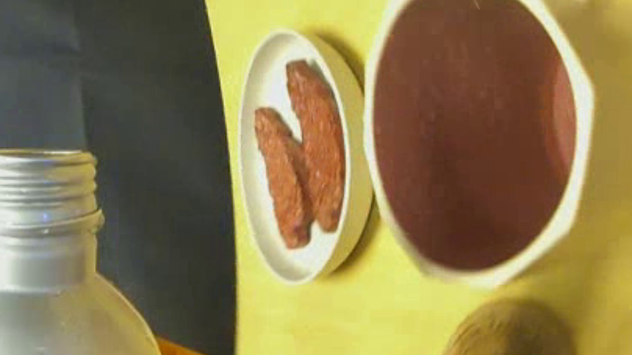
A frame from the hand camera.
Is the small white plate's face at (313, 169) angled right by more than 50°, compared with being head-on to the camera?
No
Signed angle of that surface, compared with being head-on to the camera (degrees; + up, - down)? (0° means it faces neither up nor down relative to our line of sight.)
-2
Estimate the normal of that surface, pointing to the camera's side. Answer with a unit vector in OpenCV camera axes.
[-0.88, 0.02, -0.47]
